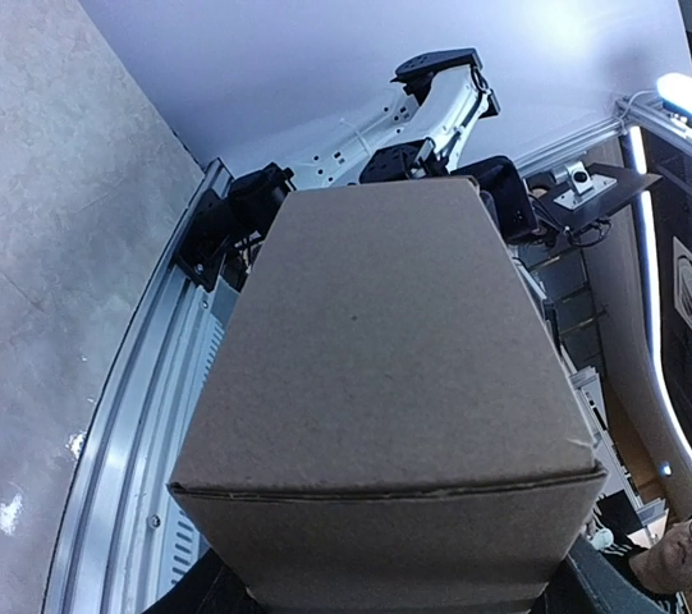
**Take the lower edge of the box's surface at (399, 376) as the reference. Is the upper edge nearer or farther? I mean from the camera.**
farther

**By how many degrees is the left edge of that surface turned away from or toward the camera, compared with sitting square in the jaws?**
away by 2°

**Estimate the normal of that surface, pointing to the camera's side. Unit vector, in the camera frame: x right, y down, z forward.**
x=-0.12, y=-0.79, z=-0.60

